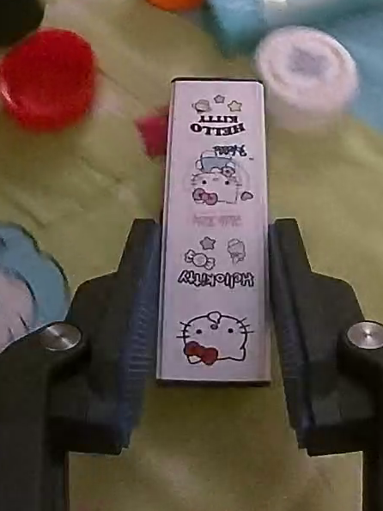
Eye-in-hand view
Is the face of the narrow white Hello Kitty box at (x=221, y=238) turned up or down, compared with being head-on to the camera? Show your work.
Normal (right, down, forward): [-0.04, -0.26, -0.97]
Result: Up
